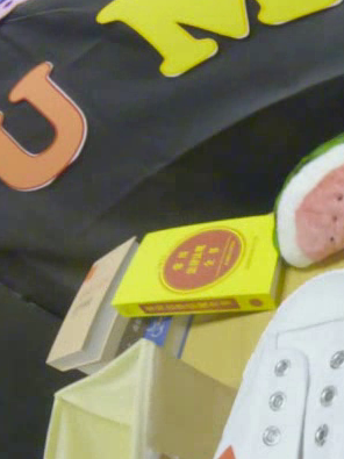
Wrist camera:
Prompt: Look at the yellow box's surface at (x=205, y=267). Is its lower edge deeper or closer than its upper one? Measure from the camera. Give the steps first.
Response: Normal (right, down, forward): [-0.45, -0.70, -0.55]
Result: closer

